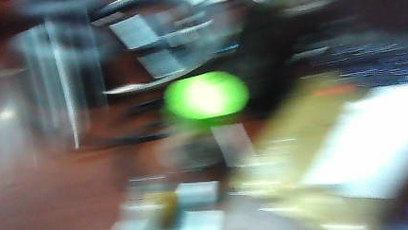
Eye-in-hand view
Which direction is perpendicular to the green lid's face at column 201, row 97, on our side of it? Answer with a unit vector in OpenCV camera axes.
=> (0.21, -0.68, -0.71)
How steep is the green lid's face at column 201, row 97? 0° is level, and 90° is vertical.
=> 4°.
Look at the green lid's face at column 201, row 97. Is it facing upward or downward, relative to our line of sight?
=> Up.
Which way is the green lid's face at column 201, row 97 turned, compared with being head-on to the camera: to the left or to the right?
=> Right.
